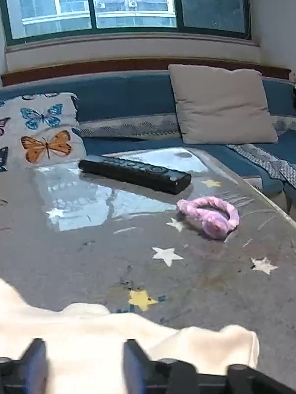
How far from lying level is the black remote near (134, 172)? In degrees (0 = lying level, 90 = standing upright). 0°
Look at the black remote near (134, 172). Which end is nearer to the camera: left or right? right
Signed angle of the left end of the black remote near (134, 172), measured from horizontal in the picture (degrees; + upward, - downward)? 13
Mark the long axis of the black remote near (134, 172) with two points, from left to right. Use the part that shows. (79, 160) and (189, 186)
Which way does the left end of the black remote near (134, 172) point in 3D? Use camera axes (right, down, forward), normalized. (-0.83, -0.24, 0.50)
